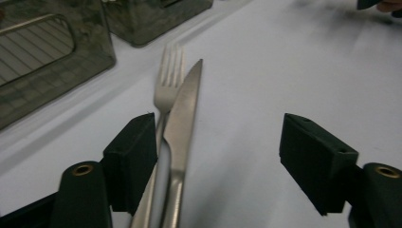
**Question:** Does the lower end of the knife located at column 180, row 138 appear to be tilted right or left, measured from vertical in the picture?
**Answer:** Left

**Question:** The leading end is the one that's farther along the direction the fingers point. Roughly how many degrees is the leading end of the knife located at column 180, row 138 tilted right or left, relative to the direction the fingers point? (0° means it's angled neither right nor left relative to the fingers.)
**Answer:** 5° right

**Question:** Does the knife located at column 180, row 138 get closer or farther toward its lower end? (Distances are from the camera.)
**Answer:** Closer

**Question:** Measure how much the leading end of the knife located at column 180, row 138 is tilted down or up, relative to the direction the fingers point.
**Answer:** 36° up

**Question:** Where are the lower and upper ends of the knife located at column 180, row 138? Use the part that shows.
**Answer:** column 167, row 227 and column 192, row 57

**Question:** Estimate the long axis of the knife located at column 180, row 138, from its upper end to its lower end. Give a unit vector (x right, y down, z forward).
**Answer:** x=-0.07, y=0.80, z=-0.59

